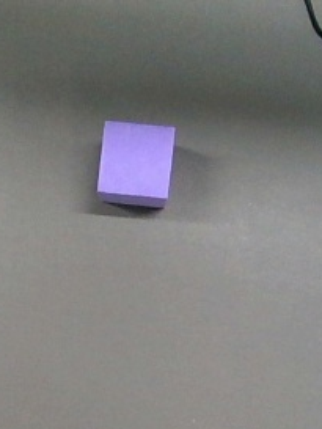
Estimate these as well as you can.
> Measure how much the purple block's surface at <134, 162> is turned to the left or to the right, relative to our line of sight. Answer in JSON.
{"direction": "none", "degrees": 0}
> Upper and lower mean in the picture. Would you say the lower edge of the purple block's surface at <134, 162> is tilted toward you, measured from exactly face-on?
yes
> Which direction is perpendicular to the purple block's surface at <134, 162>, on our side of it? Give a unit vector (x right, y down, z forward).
(0.04, -0.14, -0.99)
